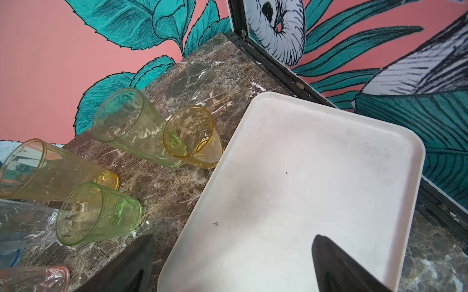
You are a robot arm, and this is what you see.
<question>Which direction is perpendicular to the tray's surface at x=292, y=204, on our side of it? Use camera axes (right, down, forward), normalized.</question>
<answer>(-0.25, -0.41, -0.88)</answer>
